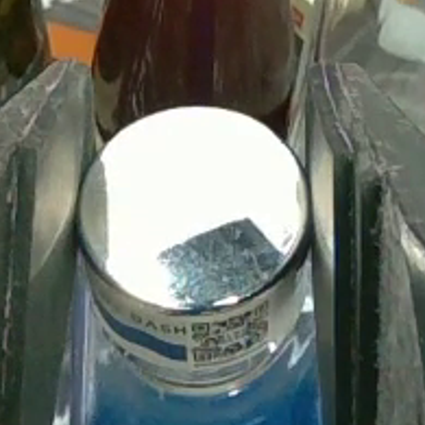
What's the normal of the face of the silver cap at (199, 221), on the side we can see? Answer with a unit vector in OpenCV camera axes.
(0.07, -0.42, -0.91)
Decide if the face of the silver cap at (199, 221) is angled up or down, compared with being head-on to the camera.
up
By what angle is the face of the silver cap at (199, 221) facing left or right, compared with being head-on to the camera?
4° right
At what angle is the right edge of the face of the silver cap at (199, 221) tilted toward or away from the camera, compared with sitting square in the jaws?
6° away from the camera
